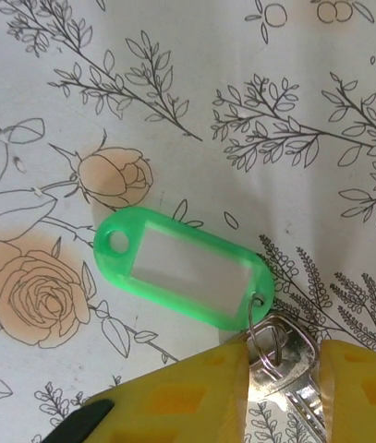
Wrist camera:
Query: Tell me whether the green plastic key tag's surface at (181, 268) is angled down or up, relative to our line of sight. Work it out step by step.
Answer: Normal (right, down, forward): x=-0.23, y=0.10, z=-0.97
Result: down
